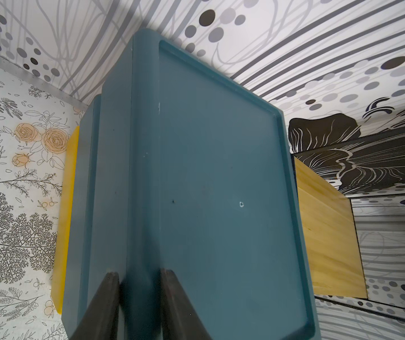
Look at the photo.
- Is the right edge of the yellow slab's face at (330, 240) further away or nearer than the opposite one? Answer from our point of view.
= Further away.
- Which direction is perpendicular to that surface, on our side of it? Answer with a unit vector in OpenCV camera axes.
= x=0.77, y=-0.21, z=-0.61
